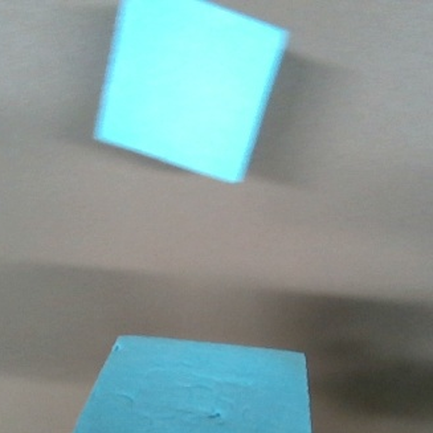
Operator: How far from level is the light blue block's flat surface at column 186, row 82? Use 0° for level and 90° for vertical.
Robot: 1°
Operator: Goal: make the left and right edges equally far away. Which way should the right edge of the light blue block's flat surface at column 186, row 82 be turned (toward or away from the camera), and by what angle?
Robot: turn it 4° away from the camera
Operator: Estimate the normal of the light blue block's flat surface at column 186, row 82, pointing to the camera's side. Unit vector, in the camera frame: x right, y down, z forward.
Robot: x=-0.02, y=0.20, z=-0.98
